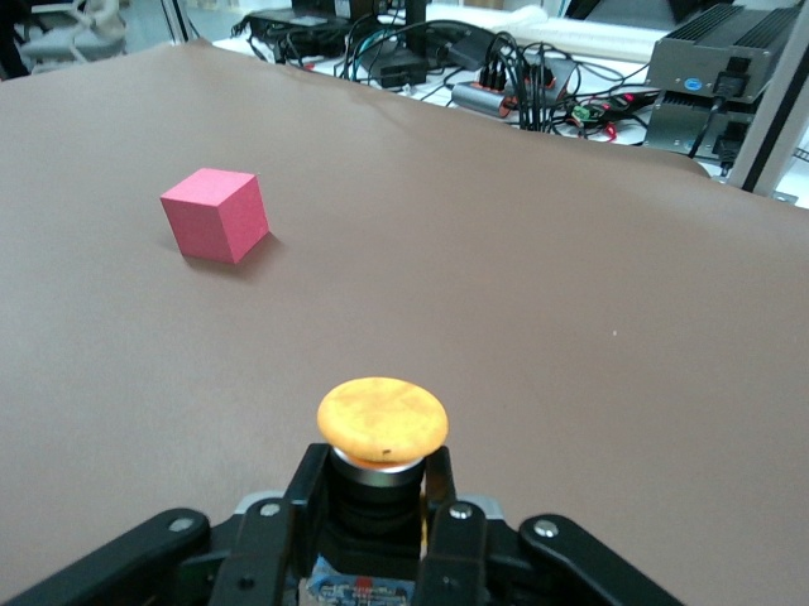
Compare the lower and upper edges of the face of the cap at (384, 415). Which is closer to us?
lower
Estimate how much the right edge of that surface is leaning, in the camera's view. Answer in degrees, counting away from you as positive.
3
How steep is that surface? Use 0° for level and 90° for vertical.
16°
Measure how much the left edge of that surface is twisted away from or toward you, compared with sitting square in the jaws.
5° toward
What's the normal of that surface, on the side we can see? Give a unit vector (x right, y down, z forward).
[0.06, -0.90, -0.43]
